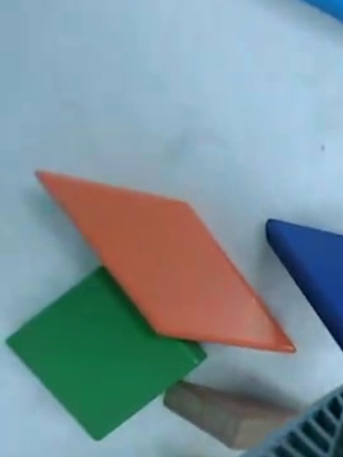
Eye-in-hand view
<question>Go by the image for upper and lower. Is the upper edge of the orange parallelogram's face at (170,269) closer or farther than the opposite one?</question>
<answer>Farther.</answer>
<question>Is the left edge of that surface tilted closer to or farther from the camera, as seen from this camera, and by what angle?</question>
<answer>0 deg.</answer>
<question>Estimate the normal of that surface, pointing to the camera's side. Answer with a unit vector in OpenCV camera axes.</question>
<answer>[0.01, -0.21, -0.98]</answer>
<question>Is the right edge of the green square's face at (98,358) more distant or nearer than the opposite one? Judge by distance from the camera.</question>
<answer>Nearer.</answer>
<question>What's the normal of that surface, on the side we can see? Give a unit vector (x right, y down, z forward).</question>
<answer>[-0.32, 0.04, -0.95]</answer>
